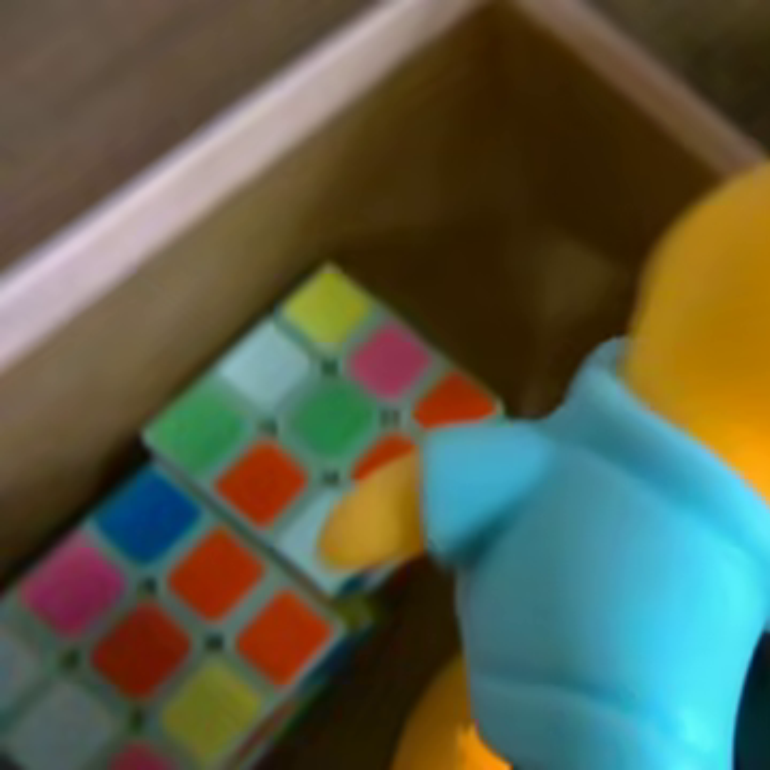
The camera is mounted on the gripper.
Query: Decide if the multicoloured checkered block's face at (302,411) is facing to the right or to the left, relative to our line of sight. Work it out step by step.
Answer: Normal (right, down, forward): [-0.23, -0.25, -0.94]
Result: left
